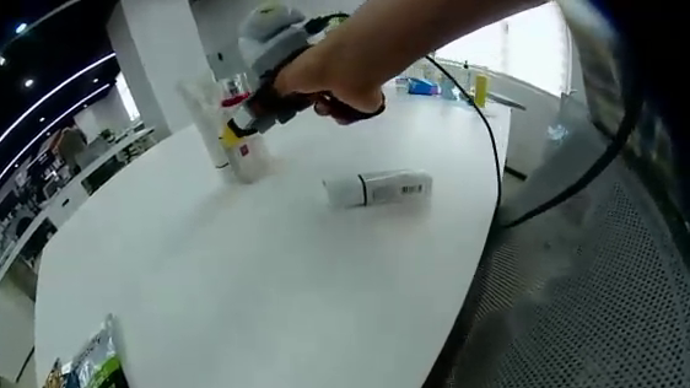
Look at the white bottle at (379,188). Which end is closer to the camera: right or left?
left
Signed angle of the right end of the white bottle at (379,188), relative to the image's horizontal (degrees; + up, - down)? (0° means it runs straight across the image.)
7
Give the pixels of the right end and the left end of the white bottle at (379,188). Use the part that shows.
(432,183) and (326,197)
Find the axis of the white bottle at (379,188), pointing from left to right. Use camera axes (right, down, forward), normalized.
(0.98, -0.18, 0.12)
